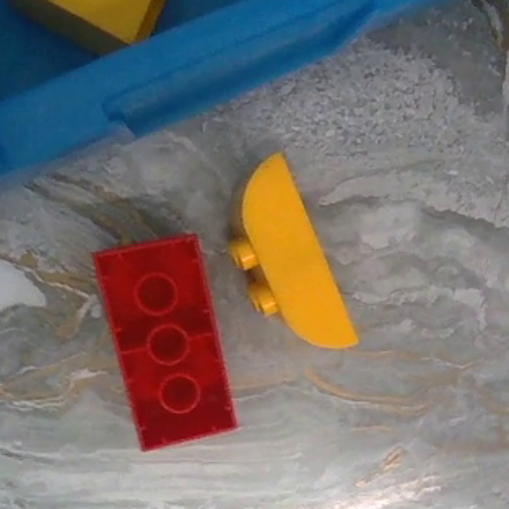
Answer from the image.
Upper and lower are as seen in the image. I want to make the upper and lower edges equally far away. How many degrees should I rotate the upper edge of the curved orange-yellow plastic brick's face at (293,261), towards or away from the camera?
turn it 1 degree away from the camera
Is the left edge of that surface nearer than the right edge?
yes
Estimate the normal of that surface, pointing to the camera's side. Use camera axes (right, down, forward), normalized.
(0.17, 0.01, -0.99)
